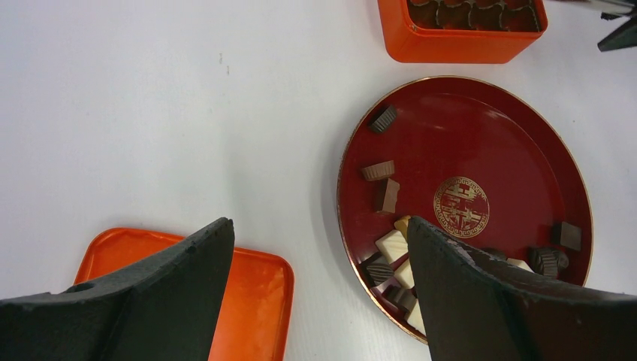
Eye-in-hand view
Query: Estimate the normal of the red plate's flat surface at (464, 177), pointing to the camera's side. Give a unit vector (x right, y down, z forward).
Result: (0.18, -0.24, -0.95)
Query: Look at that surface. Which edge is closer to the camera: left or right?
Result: the left edge
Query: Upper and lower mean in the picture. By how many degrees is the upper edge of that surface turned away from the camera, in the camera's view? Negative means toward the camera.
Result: 17
